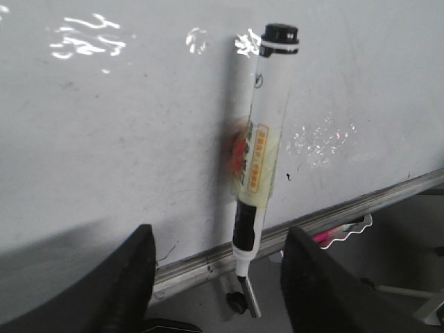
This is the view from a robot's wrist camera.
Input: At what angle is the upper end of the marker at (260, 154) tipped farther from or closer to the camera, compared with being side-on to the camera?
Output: 31° closer to the camera.
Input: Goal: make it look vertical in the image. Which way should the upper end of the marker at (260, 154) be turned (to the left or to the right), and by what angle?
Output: Turn it 10° to the left.
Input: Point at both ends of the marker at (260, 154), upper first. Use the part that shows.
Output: (283, 24) and (237, 283)
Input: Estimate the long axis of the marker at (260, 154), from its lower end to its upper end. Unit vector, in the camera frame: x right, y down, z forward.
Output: x=0.10, y=-0.86, z=-0.50
